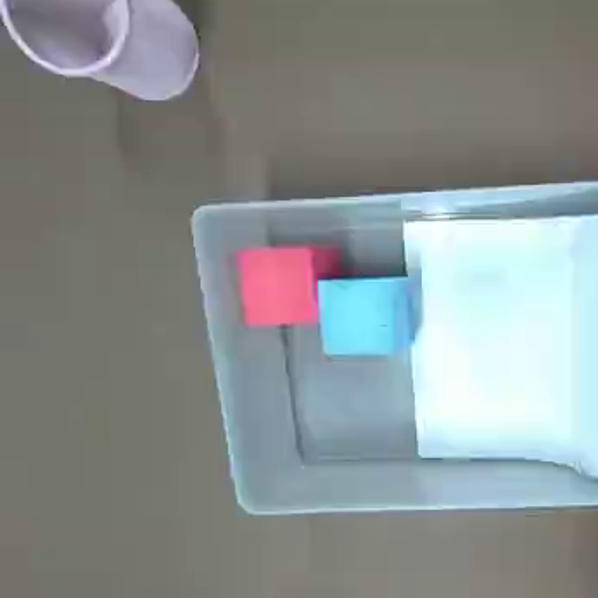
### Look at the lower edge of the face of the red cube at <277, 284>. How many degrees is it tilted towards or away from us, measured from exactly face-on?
4° away from us

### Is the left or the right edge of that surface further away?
the left edge

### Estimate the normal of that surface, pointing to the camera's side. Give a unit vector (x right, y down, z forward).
(-0.35, 0.08, -0.93)

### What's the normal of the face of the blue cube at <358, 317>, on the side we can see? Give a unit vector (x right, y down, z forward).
(-0.34, 0.06, -0.94)

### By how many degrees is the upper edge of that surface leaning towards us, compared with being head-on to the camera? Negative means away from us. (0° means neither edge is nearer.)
5

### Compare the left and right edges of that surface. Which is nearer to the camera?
the right edge

